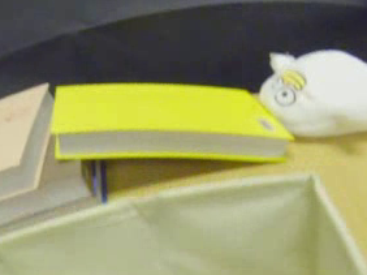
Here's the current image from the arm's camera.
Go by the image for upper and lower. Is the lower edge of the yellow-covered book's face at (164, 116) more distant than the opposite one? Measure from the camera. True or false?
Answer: False.
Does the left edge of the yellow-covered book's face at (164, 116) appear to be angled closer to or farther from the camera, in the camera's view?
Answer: Closer.
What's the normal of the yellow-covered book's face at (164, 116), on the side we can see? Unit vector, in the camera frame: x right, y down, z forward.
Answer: (0.12, -0.89, -0.45)
